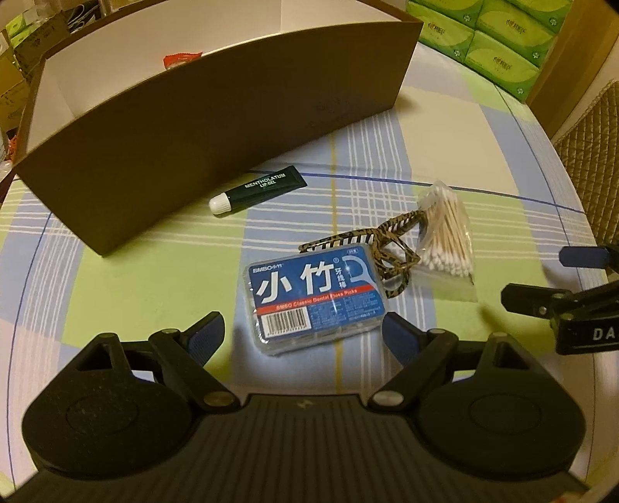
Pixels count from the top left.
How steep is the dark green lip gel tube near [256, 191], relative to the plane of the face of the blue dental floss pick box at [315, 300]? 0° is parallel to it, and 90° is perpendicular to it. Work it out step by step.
Ends: left [210, 211]; right [302, 173]
Axis, right to left (right, down, forward): (-0.81, 0.43, -0.40)
Other normal: (0.08, -0.43, -0.90)
Result: 6°.

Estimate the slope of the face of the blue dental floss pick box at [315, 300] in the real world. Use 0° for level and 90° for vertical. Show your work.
Normal (right, down, forward): (0.08, -0.43, -0.90)
Up: (0.08, -0.41, -0.91)
Result: 1°.

